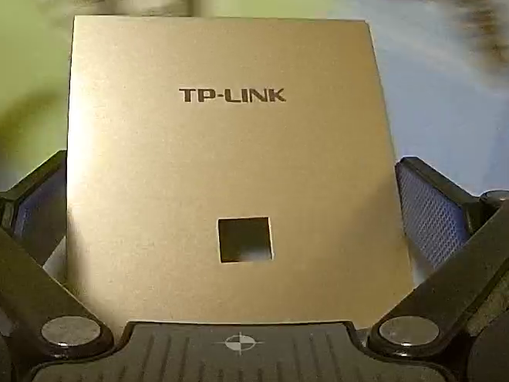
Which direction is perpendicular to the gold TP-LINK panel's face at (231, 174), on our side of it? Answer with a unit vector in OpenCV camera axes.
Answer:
(0.21, -0.27, -0.94)
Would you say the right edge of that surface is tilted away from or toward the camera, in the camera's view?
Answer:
away
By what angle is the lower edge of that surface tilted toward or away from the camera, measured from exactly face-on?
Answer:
17° toward
